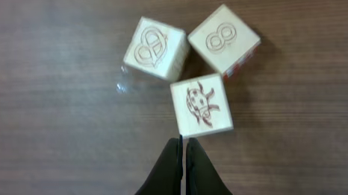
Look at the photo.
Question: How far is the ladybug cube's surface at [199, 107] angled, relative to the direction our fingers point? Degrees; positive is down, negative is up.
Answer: -36

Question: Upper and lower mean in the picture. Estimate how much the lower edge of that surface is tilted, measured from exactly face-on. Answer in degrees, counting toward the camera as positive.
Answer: 0

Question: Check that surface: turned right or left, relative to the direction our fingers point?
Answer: left

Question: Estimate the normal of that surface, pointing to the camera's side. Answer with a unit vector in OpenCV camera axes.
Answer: [-0.23, -0.04, -0.97]

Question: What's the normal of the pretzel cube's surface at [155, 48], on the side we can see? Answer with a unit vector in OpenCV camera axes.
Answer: [-0.20, -0.03, -0.98]

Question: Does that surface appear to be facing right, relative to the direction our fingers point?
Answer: no

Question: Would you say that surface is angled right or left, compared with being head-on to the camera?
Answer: left

